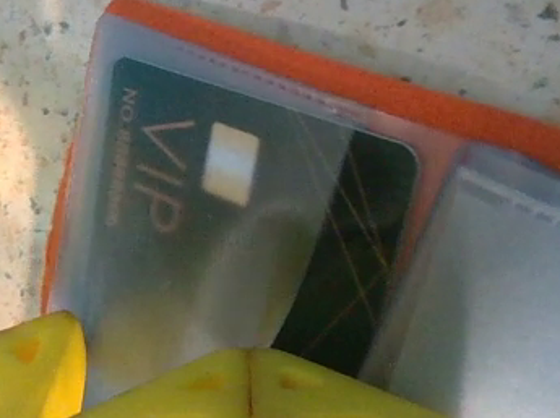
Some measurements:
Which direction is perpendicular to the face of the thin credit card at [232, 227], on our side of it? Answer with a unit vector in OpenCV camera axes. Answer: (-0.53, 0.15, -0.83)
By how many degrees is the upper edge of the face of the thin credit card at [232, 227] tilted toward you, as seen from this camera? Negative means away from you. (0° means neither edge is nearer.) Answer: 12
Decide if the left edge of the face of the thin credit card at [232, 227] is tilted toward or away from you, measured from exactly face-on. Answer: away
